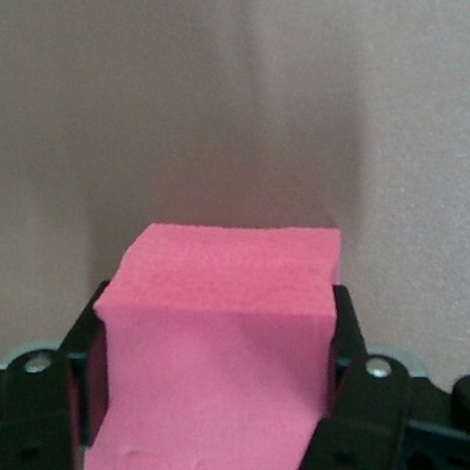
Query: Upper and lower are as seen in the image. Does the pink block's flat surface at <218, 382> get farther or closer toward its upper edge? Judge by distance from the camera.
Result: closer
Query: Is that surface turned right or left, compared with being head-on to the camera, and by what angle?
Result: 10 deg left
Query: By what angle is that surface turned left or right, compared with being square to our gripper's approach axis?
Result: 5 deg left
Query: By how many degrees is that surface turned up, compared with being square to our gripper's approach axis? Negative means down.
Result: -1
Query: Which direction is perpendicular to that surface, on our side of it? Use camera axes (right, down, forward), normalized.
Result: [-0.13, 0.30, -0.94]
